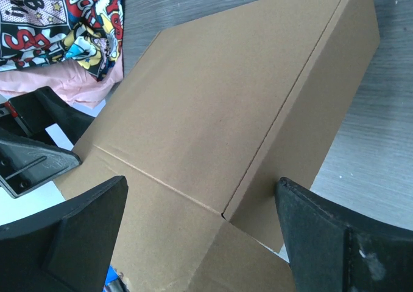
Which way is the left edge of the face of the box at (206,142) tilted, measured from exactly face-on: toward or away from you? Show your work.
Normal (right, down, forward): [-0.56, -0.50, -0.65]
Result: away
